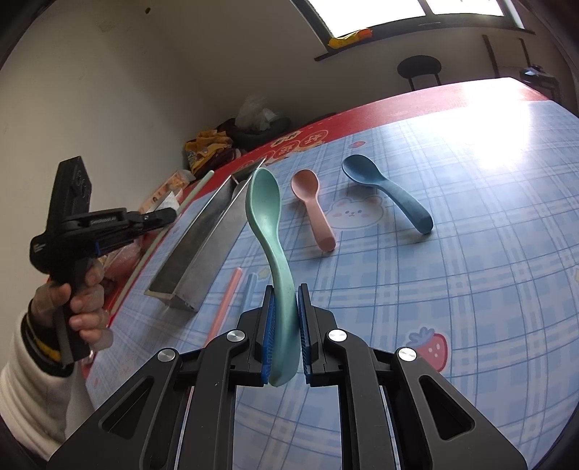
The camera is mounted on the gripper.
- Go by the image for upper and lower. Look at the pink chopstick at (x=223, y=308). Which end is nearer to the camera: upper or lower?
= the lower end
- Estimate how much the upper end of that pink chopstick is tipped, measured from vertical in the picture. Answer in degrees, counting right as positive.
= 23
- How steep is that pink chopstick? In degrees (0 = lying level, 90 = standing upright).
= 0 degrees
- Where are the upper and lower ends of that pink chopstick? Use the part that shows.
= (x=240, y=268) and (x=207, y=347)
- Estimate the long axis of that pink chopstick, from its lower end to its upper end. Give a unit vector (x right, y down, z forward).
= (0.22, -0.70, 0.68)
